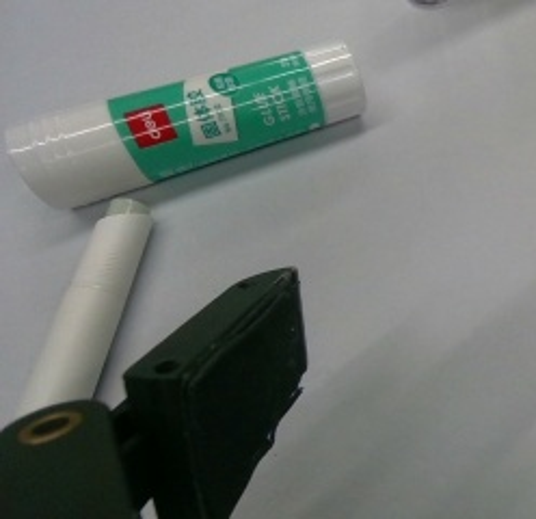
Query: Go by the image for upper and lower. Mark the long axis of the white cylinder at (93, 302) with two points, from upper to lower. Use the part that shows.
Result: (133, 201) and (48, 416)
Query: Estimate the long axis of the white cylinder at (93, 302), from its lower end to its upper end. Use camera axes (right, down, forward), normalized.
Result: [0.18, -0.89, 0.42]
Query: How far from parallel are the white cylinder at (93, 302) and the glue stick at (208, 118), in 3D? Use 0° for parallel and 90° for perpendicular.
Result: 59 degrees
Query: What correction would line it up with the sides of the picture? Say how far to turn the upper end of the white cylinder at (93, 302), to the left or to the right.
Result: turn it left by 21 degrees
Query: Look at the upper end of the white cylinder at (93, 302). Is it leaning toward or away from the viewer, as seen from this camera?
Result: away
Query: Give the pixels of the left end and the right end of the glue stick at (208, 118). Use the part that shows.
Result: (23, 178) and (355, 69)
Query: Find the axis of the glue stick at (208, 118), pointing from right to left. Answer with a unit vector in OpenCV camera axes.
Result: [-0.91, 0.42, 0.06]
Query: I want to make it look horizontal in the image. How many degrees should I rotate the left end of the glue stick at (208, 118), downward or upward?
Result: turn it up by 18 degrees
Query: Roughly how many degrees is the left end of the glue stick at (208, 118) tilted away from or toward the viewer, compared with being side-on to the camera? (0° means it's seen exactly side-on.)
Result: away by 3 degrees
